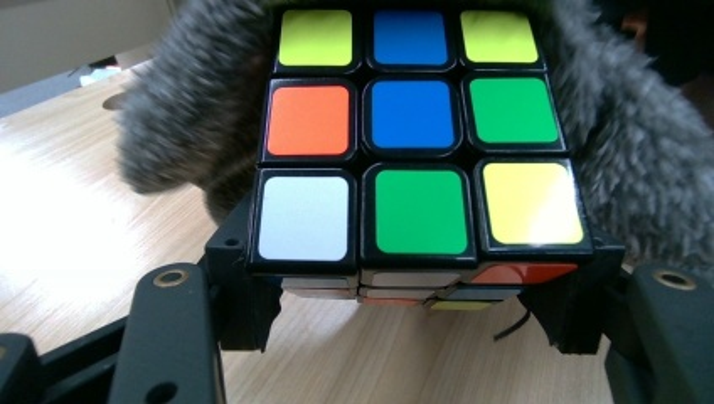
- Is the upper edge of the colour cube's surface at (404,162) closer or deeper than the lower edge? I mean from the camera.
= deeper
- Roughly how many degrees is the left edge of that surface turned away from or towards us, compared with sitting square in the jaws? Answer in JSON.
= {"direction": "away", "degrees": 1}
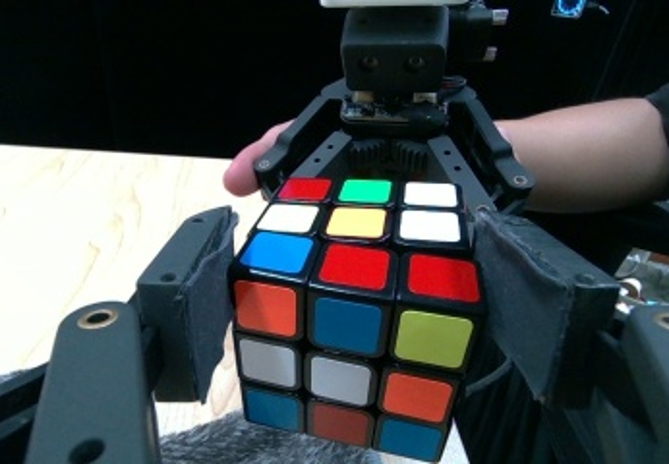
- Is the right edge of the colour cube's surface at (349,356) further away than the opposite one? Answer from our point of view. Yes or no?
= no
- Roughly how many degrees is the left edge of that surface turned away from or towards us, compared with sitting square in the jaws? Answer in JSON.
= {"direction": "away", "degrees": 14}
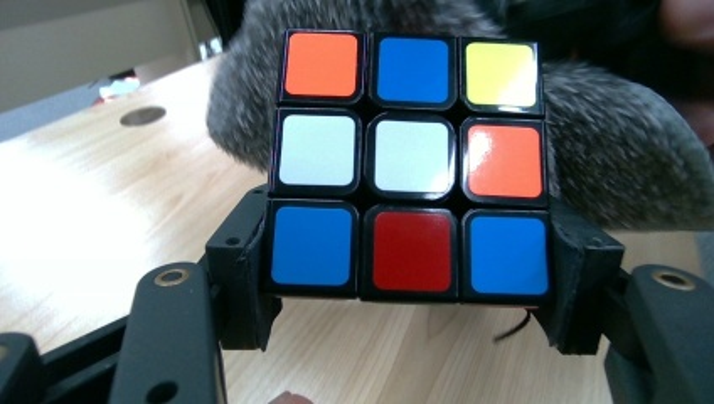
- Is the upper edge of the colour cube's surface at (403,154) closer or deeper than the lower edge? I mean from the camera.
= deeper
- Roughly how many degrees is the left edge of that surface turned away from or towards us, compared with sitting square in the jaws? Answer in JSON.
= {"direction": "away", "degrees": 1}
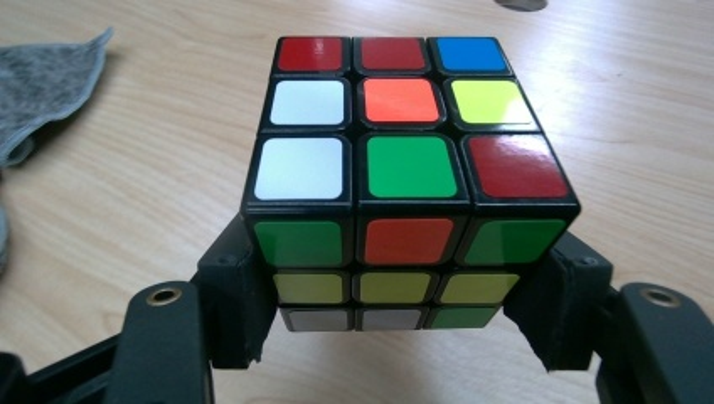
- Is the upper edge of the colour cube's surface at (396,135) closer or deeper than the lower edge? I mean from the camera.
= deeper
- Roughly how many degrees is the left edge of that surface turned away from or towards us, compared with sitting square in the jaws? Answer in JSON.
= {"direction": "away", "degrees": 1}
